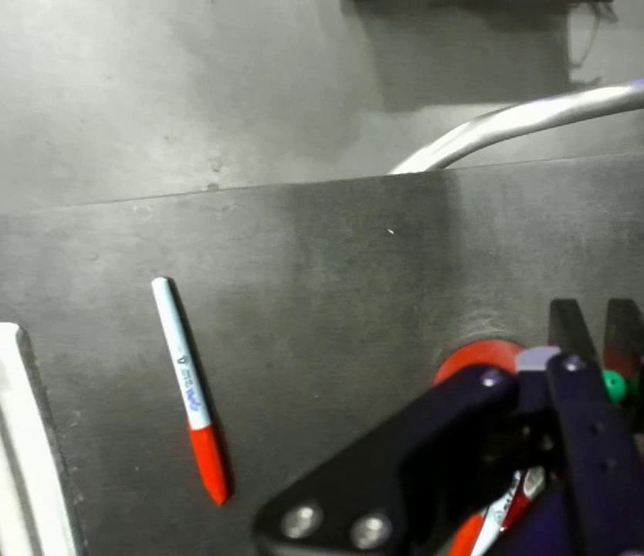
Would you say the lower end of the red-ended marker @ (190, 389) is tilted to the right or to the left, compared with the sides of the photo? to the right
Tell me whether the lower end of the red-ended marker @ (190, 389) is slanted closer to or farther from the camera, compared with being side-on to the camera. farther from the camera
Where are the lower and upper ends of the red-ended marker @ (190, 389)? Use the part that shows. (221, 504) and (158, 277)
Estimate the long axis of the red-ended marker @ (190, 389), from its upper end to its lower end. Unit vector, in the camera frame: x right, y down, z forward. [0.21, 0.97, 0.11]
